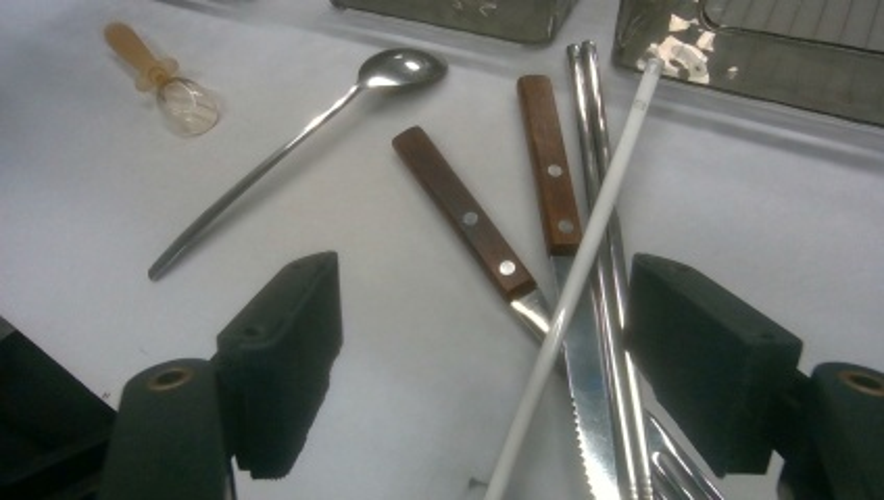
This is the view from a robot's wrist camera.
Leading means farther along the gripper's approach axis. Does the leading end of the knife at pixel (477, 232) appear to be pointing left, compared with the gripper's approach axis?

yes

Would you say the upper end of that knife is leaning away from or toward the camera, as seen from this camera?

away from the camera

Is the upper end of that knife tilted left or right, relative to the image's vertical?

left

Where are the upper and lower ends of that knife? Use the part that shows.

(402, 133) and (552, 332)

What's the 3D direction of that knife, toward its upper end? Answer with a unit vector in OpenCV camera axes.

x=-0.49, y=-0.73, z=0.48

